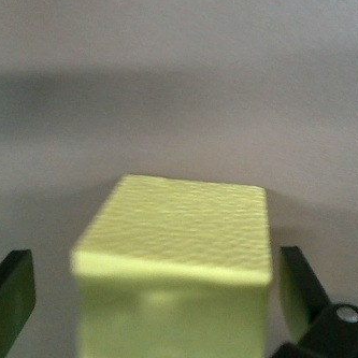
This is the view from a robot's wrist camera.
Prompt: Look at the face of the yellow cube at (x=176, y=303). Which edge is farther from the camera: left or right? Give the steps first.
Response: Normal (right, down, forward): x=-0.15, y=0.39, z=-0.91
Result: the left edge

